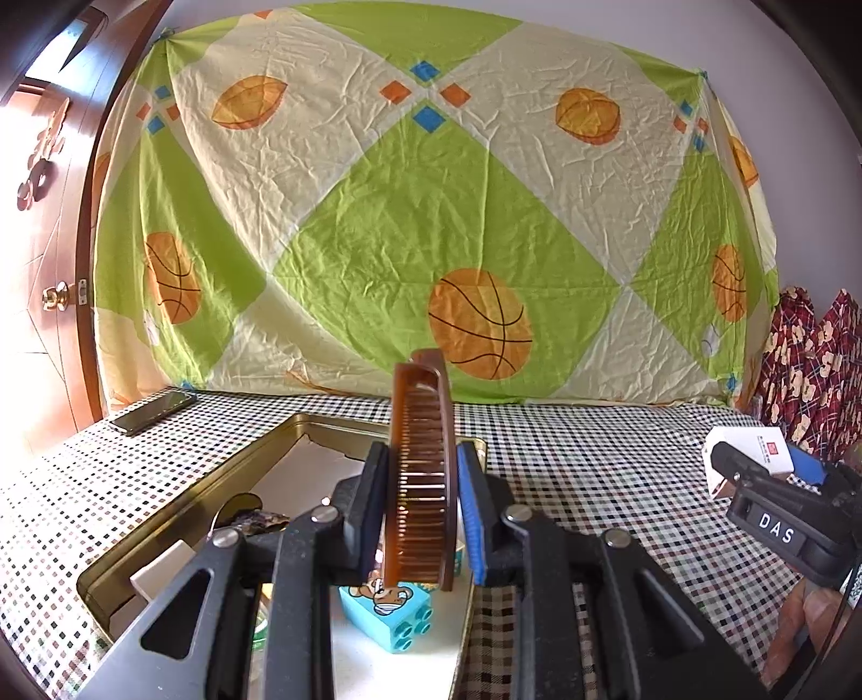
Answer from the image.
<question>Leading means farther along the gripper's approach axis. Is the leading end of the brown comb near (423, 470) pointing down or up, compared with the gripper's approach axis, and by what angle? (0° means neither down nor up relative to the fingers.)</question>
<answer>Up by 41 deg</answer>
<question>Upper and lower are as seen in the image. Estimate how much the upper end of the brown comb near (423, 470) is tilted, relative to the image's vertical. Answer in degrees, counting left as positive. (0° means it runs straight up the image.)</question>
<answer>0</answer>
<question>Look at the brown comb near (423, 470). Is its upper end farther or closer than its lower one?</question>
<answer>Farther</answer>
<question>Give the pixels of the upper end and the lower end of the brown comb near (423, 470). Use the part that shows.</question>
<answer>(423, 348) and (423, 591)</answer>
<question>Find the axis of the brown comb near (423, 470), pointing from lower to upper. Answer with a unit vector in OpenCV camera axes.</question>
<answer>x=-0.01, y=-0.80, z=0.61</answer>
